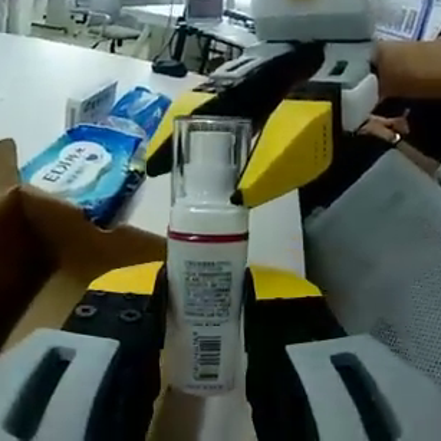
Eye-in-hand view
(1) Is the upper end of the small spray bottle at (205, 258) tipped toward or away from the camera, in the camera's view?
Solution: toward
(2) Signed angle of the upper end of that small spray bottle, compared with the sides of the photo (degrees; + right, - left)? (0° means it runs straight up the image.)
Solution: 1
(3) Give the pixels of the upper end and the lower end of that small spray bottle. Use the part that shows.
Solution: (206, 117) and (204, 395)
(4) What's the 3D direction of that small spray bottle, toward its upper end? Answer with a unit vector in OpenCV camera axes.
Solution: x=0.01, y=-1.00, z=-0.08
